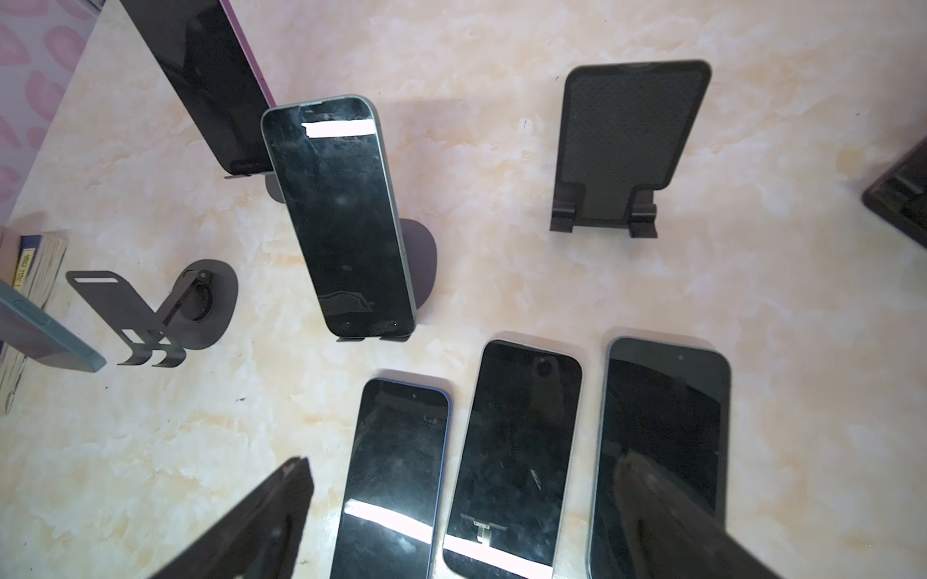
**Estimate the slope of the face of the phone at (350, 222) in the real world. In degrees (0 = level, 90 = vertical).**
41°

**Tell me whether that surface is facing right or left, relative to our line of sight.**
left

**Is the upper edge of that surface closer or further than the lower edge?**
closer

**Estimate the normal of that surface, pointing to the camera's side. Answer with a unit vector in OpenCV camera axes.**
[-0.13, 0.45, -0.88]

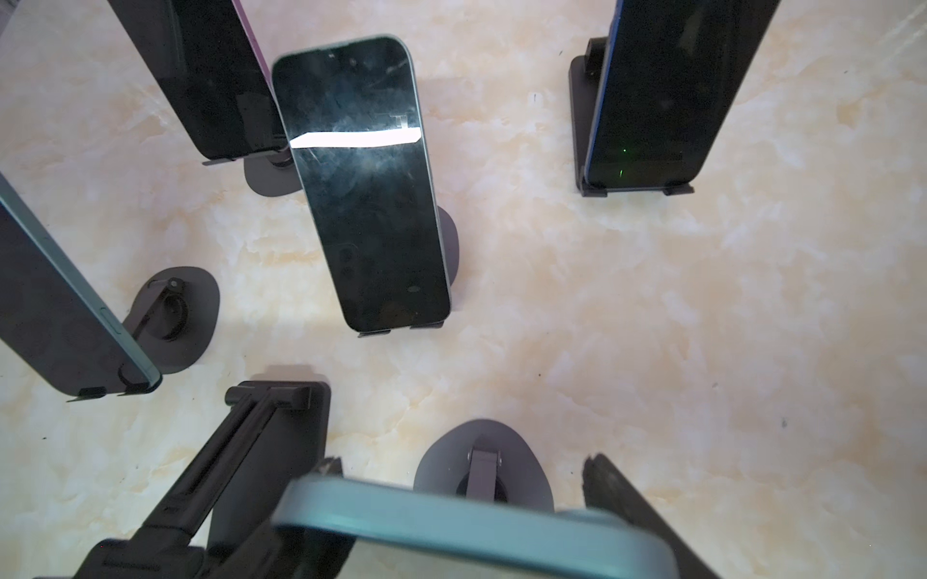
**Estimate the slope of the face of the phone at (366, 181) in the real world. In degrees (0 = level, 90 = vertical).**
40°

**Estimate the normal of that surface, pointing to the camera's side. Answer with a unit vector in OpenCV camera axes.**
[0.01, 0.40, -0.91]

